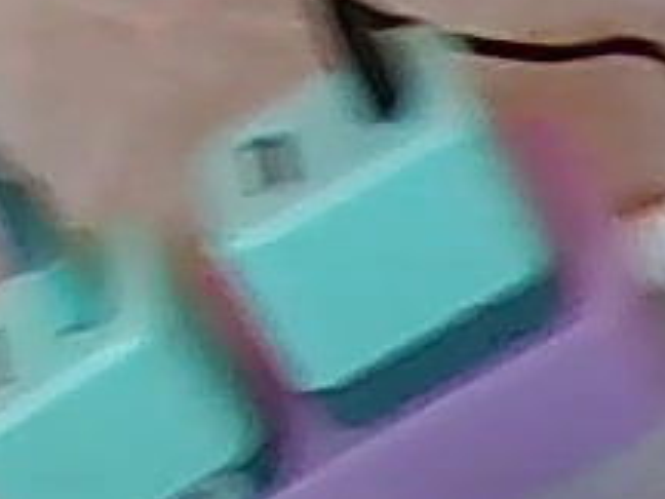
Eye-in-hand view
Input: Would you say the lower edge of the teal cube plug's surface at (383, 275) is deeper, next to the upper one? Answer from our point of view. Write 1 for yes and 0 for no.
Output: 1
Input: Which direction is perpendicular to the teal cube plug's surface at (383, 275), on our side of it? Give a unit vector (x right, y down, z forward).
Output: [0.23, 0.66, -0.72]
